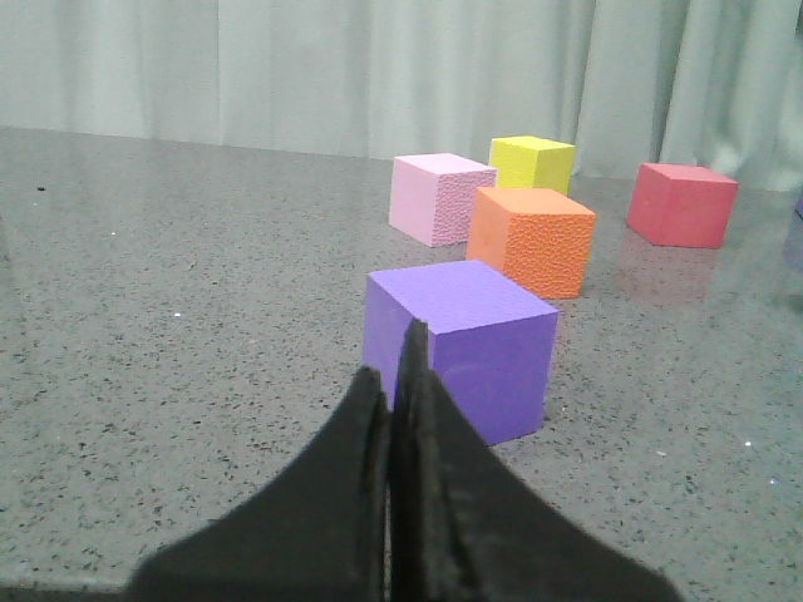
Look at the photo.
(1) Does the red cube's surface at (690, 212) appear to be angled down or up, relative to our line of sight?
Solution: Down.
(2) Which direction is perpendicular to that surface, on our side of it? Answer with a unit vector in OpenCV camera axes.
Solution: [0.07, 0.42, -0.91]
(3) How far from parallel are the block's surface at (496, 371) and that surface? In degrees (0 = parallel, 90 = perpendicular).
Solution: 24 deg.
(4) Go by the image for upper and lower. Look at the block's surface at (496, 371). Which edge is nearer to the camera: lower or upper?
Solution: The upper edge.
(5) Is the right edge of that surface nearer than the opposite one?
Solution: No.
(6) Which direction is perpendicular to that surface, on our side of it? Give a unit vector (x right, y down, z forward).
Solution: [0.47, 0.40, -0.79]
